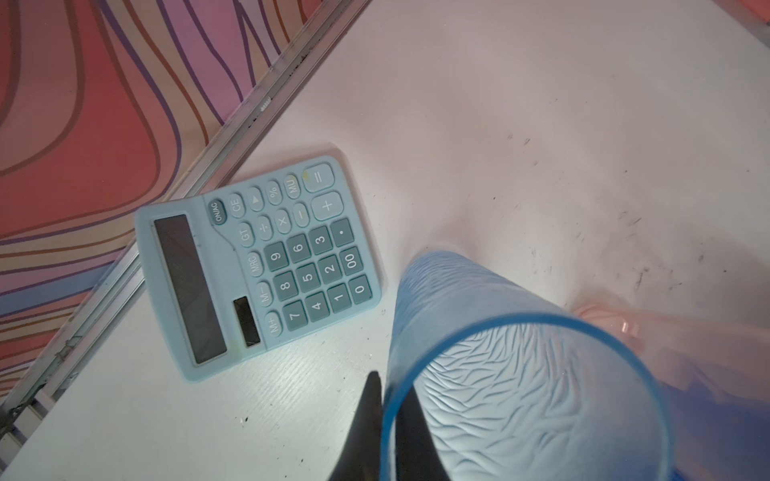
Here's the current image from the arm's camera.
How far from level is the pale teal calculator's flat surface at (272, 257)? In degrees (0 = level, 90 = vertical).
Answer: 8°
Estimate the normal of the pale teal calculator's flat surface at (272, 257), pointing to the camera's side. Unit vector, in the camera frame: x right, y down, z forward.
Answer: [0.11, -0.05, -0.99]
